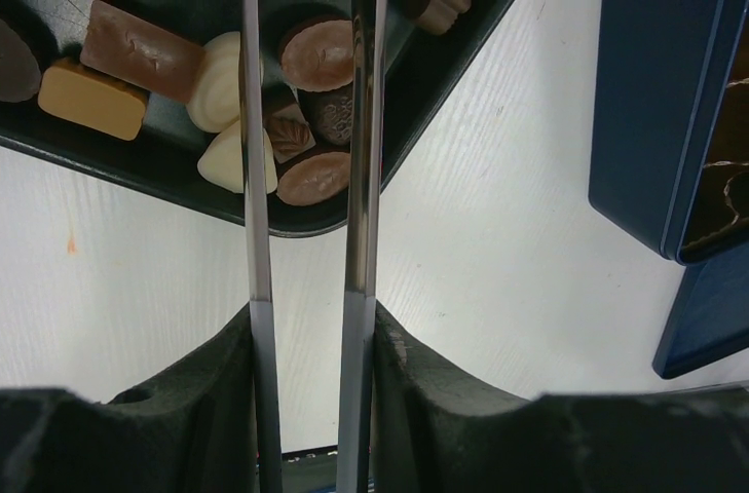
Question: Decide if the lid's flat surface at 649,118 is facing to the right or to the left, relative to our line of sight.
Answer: Left.

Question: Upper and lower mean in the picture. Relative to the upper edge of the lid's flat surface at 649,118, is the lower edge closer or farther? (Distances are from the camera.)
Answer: Farther.

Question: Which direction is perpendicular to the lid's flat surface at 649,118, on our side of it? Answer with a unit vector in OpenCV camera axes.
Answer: [-0.91, 0.41, -0.08]

